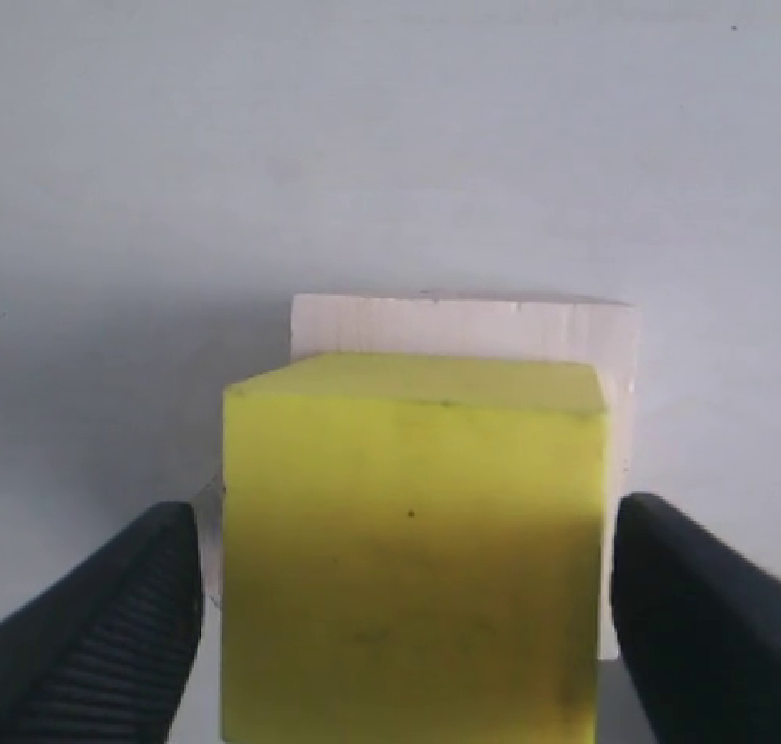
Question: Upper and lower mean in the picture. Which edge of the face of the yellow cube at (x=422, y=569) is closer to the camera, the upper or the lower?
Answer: upper

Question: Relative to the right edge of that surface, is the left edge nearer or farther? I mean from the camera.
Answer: farther

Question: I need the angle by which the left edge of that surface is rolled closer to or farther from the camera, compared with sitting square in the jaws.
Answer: farther by 13 degrees

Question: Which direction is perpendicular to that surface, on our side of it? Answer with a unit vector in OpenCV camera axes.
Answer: (-0.22, 0.11, -0.97)

